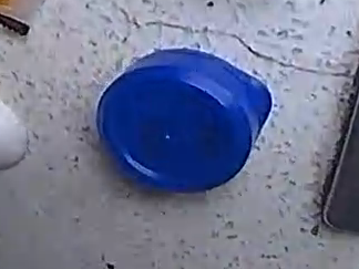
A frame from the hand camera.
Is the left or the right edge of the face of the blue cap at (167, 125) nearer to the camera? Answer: right
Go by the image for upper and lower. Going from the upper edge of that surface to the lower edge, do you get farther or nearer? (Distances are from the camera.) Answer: farther
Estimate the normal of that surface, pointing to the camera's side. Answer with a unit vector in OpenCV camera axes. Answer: (-0.25, 0.44, -0.86)
